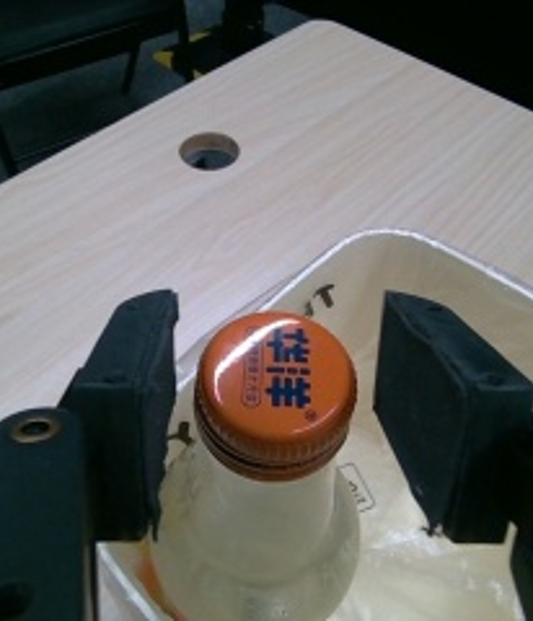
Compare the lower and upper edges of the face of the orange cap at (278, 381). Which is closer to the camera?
Lower
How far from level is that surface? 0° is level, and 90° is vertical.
2 deg
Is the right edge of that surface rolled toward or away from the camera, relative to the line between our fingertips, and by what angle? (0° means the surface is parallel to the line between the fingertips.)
Away by 1 deg
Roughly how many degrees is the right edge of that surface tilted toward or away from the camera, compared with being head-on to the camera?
Away by 6 deg
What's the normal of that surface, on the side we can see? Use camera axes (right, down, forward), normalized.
[0.07, -0.62, -0.78]
